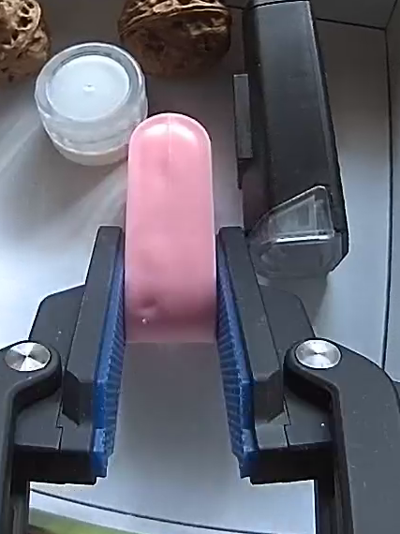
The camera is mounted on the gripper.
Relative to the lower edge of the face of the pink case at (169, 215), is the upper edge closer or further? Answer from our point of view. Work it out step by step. Normal (right, down, forward): [0.04, -0.29, -0.96]
Result: further
